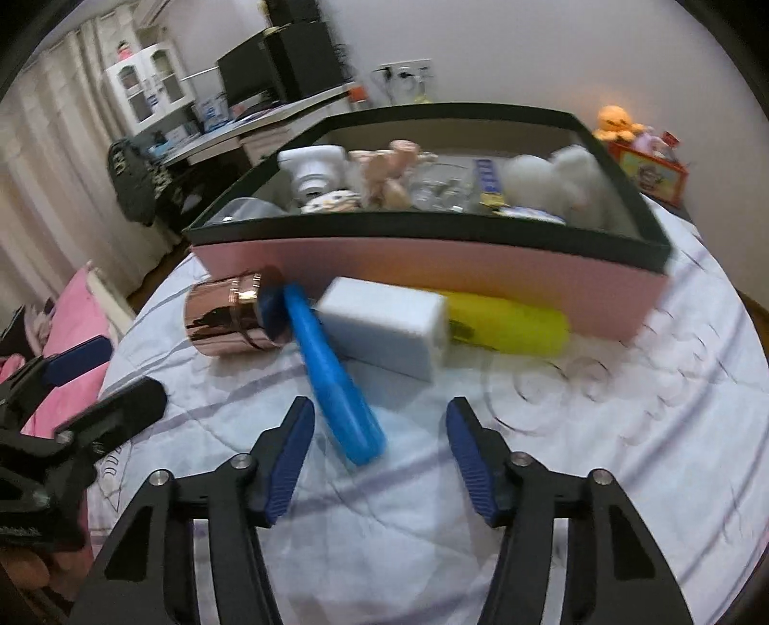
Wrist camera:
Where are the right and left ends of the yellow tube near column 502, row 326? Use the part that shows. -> column 568, row 341 and column 435, row 312
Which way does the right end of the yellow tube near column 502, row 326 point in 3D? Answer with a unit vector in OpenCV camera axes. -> [0.94, 0.19, -0.29]
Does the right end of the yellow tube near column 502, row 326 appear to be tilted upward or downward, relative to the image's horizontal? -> downward
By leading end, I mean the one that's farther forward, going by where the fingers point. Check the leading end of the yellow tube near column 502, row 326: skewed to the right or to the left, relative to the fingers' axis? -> to the left
